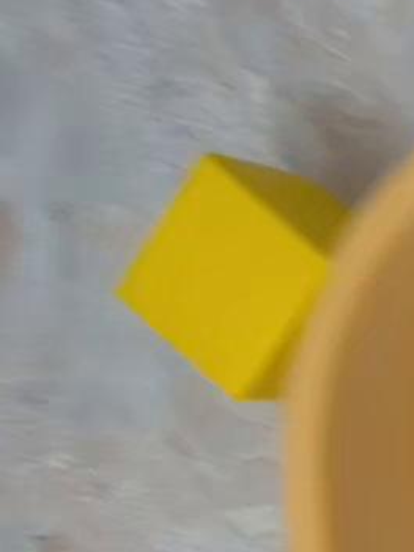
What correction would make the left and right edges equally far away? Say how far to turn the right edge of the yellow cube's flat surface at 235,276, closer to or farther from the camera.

Turn it farther from the camera by 40 deg.

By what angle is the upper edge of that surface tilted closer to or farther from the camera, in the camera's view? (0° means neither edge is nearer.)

Farther from the camera by 3 deg.

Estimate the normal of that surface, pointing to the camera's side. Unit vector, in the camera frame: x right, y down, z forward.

(-0.66, -0.04, -0.75)

